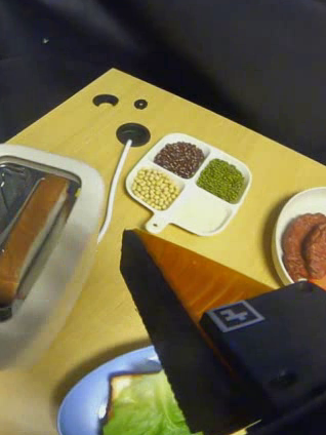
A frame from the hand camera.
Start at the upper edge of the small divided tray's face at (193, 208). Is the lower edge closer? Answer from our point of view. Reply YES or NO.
YES
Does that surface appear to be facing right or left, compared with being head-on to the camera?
Right.
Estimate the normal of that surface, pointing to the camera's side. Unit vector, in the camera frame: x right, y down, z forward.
(0.22, -0.44, -0.87)
